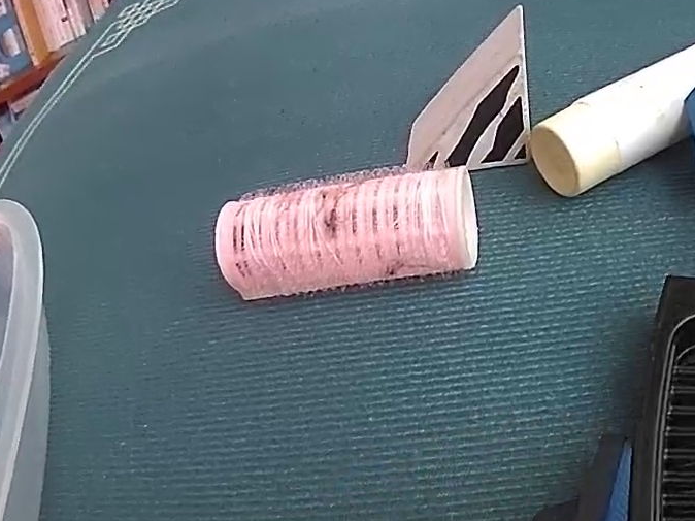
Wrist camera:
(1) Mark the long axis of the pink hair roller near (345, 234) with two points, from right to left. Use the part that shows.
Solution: (476, 216) and (216, 256)
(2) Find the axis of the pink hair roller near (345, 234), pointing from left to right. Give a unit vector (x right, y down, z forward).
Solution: x=0.94, y=-0.12, z=-0.32
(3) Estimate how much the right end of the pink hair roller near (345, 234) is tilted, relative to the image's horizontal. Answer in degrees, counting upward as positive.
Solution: 9
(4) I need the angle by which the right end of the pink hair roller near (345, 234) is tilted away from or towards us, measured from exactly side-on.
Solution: 20° towards us
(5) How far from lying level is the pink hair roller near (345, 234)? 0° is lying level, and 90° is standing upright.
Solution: 1°
